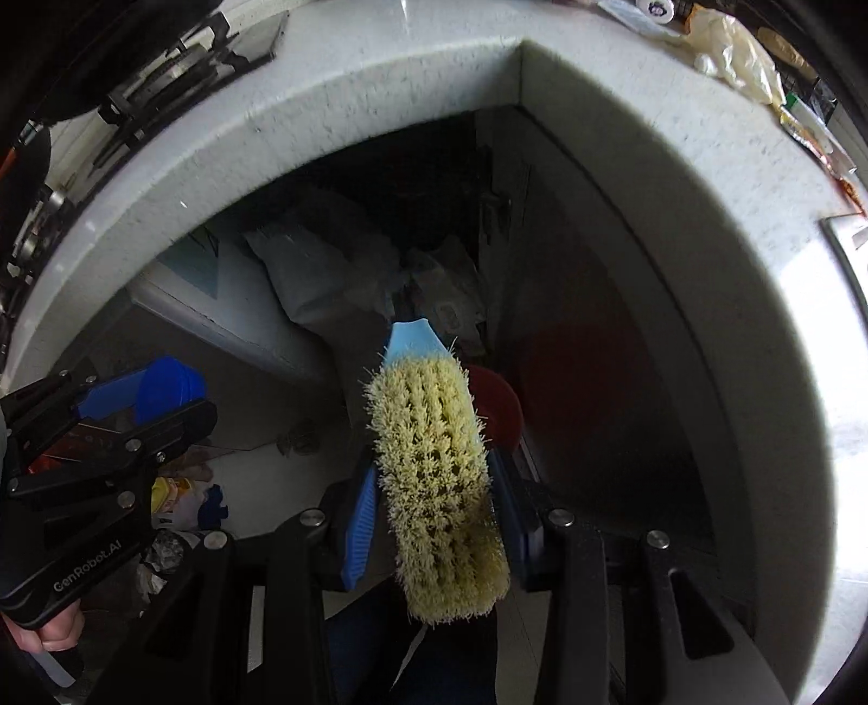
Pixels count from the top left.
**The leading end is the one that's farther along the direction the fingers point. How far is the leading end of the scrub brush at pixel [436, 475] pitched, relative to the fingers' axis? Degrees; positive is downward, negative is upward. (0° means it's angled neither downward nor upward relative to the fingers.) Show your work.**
Ends: upper [413, 328]; lower [461, 620]
Axis, lower to upper (right, down, forward): [-0.15, -0.87, 0.47]
Fingers: [0.01, -0.20, 0.98]
Result: -50

